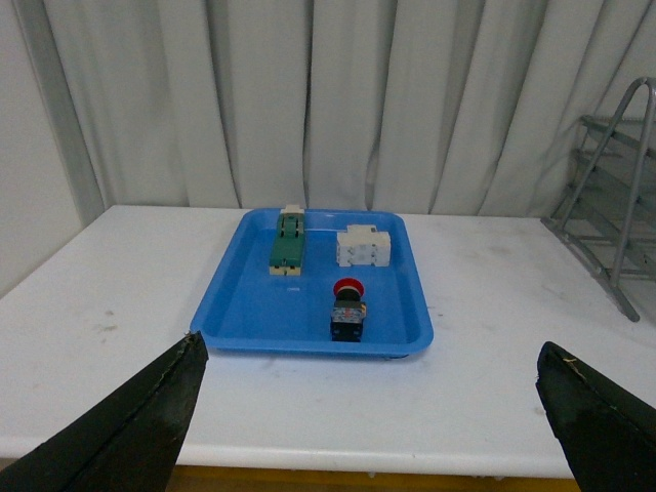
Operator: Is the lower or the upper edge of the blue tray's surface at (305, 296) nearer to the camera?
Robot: Lower.
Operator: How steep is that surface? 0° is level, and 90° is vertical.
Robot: 0°.
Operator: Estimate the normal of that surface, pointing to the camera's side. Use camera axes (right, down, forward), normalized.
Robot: [0.02, -0.86, -0.51]
